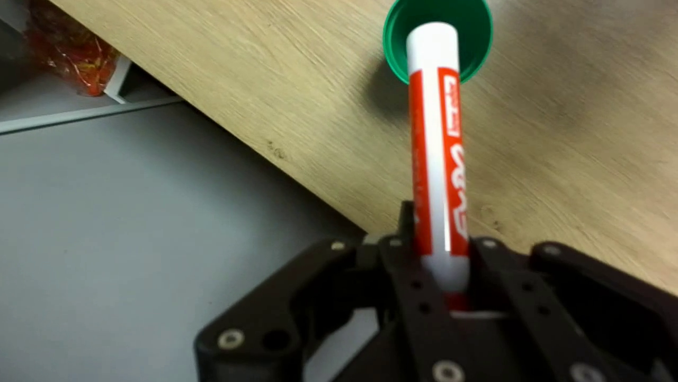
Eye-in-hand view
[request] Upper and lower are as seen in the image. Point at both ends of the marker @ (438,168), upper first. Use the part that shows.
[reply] (430,23) and (446,308)
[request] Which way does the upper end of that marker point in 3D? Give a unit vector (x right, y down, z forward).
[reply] [-0.03, -0.99, 0.13]
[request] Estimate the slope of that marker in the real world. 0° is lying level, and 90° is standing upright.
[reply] 24°
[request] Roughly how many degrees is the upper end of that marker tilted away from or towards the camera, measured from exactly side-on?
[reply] away from the camera by 11°
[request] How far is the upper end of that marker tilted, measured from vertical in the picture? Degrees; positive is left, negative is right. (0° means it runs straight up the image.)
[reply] 3
